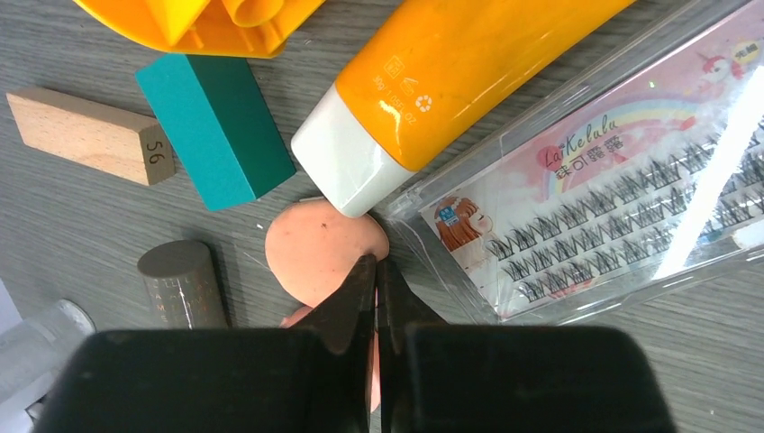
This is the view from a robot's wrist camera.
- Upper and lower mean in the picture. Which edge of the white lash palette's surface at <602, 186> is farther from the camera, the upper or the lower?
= lower
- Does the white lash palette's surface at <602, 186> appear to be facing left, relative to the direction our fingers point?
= yep
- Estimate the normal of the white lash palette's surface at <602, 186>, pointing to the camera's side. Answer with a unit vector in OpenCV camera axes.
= x=-0.35, y=0.45, z=-0.82
